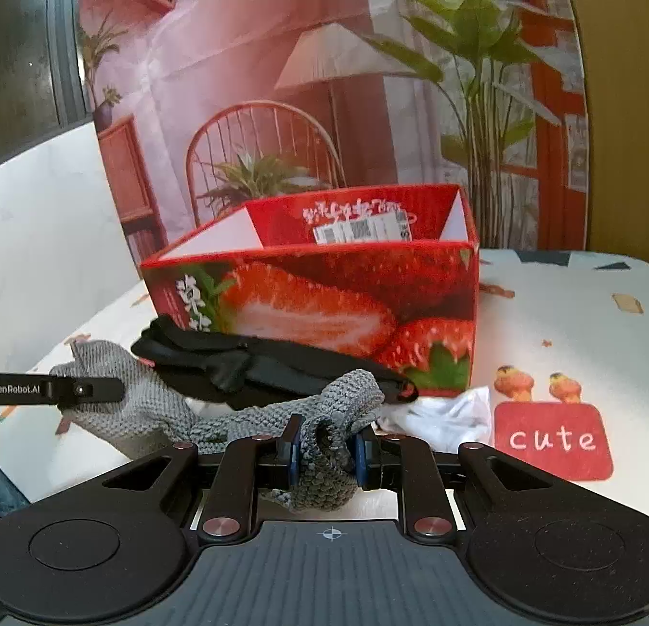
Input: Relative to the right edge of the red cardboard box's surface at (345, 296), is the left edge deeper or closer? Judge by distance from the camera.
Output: Deeper
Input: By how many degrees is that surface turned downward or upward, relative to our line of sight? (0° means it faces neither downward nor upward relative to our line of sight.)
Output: Down by 29 degrees
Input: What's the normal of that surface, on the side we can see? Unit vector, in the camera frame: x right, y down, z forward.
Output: [-0.31, 0.50, -0.81]
